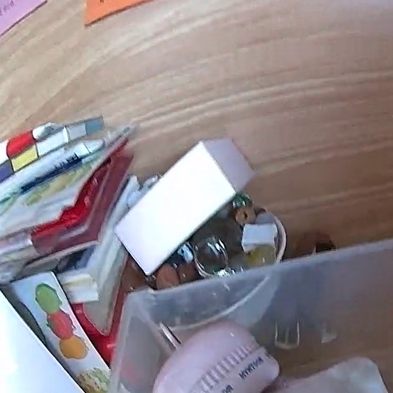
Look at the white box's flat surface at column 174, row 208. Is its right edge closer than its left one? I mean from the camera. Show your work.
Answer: Normal (right, down, forward): x=-0.22, y=0.23, z=-0.95
Result: Yes
